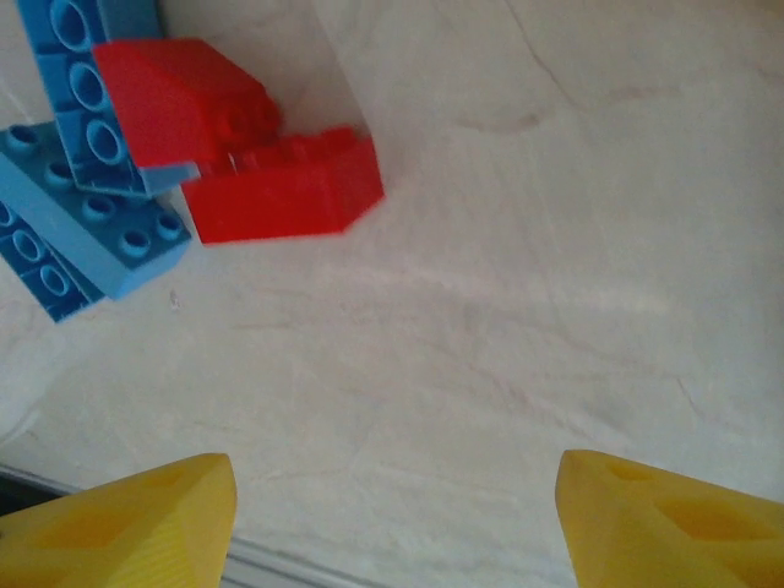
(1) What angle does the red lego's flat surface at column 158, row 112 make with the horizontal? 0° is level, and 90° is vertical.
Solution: 2°
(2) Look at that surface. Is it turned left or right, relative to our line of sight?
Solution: left
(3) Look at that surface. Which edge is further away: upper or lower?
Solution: the lower edge
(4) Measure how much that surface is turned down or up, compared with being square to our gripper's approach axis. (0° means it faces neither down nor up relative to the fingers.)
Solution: down by 3°
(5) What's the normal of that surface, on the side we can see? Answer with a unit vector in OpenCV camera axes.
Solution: (-0.30, 0.46, -0.83)
